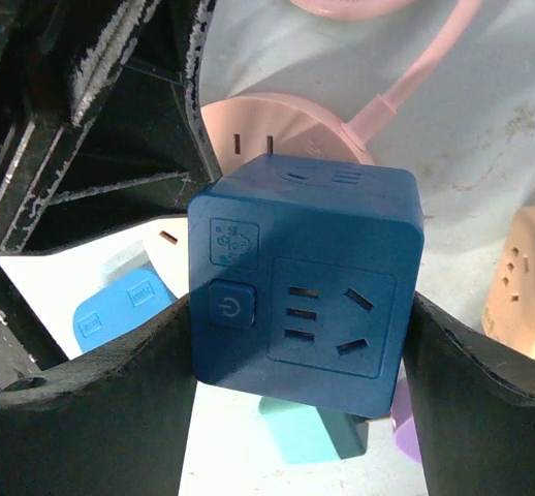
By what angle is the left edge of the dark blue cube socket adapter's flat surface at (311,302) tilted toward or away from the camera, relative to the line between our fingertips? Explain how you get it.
Normal (right, down, forward): [-0.26, 0.32, -0.91]
Line between the fingertips: [1.00, -0.01, -0.09]
Result: 11 degrees away from the camera
